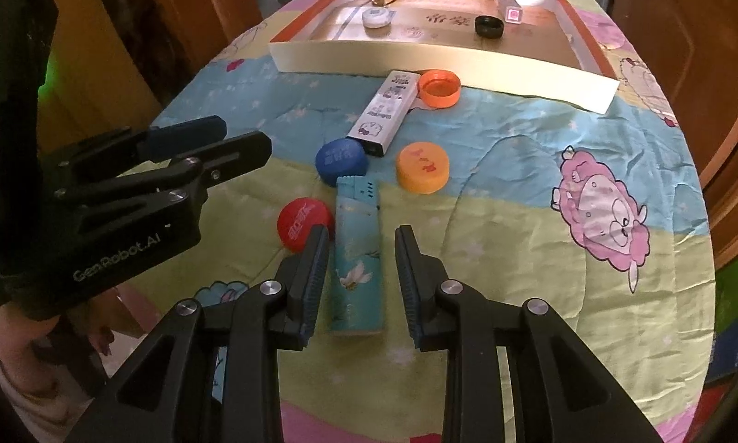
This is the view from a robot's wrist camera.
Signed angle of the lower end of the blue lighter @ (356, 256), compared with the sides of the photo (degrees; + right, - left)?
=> -1
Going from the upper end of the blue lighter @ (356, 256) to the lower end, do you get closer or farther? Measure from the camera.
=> Closer
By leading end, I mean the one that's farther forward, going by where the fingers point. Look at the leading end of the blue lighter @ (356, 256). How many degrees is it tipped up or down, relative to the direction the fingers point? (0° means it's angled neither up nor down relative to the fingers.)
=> Up by 37°
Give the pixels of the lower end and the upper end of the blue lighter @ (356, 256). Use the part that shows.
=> (354, 335) and (358, 175)
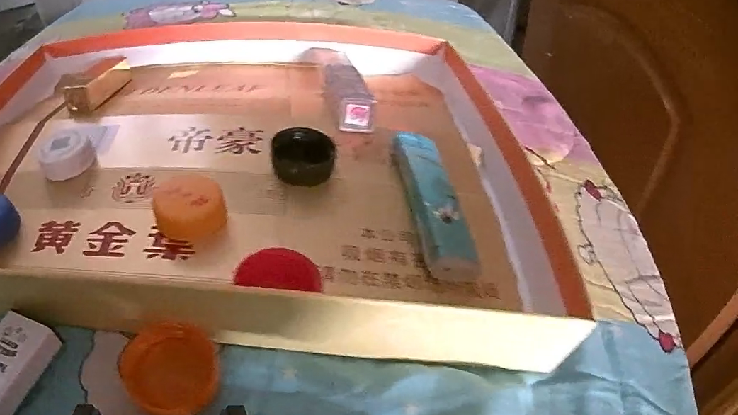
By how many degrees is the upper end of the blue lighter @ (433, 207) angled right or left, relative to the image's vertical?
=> Left by 17°
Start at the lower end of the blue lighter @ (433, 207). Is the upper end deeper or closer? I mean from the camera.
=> Deeper
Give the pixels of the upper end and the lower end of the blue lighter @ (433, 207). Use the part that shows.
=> (406, 130) and (455, 286)
